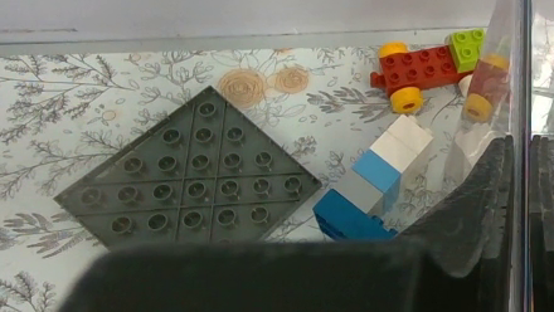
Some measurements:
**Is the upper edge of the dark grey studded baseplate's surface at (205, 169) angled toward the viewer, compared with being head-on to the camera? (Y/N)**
N

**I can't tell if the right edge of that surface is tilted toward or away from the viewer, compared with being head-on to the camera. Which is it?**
toward

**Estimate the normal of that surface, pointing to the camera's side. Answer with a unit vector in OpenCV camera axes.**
(-0.16, -0.35, -0.92)

